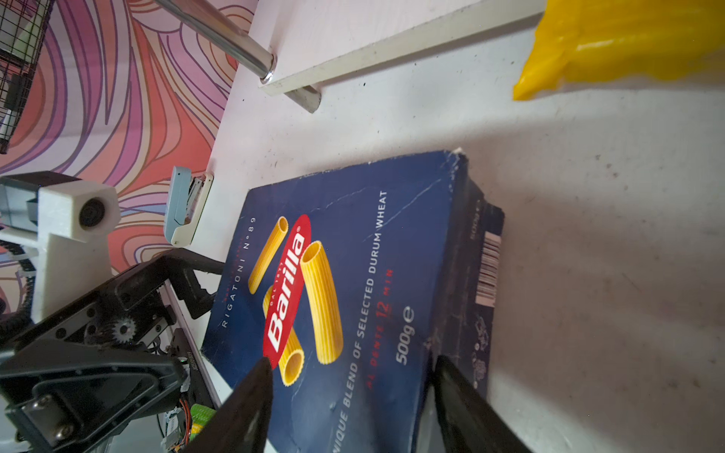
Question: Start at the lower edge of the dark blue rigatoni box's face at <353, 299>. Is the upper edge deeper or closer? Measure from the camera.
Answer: Deeper.

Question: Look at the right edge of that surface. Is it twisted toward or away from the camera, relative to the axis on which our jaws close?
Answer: Toward.

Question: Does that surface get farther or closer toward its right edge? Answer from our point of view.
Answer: Closer.

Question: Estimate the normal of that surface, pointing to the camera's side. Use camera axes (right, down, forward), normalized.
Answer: x=-0.65, y=-0.30, z=-0.70

